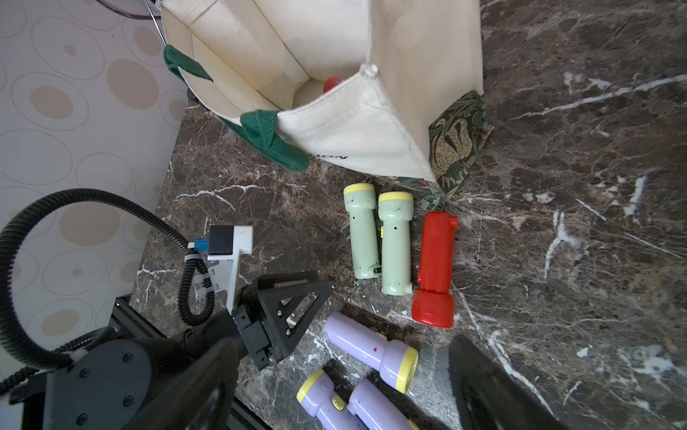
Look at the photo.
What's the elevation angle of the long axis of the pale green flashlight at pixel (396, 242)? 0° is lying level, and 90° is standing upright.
5°
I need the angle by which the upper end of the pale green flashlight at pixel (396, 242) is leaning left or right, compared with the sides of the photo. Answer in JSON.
{"direction": "left", "degrees": 1}
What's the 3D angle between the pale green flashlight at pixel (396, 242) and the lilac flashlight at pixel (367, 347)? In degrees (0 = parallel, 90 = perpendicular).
77°
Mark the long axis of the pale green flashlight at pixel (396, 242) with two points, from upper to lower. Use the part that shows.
(395, 191) and (396, 295)
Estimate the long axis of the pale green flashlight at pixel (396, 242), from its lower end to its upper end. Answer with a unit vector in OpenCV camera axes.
x=0.01, y=-1.00, z=0.10
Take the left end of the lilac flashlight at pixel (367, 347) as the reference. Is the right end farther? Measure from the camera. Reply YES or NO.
NO
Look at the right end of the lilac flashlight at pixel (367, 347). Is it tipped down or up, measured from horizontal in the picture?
down
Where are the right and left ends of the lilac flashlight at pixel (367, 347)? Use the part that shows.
(414, 374) and (325, 322)
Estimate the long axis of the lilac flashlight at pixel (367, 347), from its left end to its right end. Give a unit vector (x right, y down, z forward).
x=0.81, y=0.19, z=-0.56
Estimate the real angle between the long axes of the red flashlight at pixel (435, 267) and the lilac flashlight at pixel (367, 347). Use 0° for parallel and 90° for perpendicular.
79°
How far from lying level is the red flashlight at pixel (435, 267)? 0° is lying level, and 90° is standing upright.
5°
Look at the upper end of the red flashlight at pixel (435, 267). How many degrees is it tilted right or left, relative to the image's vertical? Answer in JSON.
{"direction": "right", "degrees": 3}
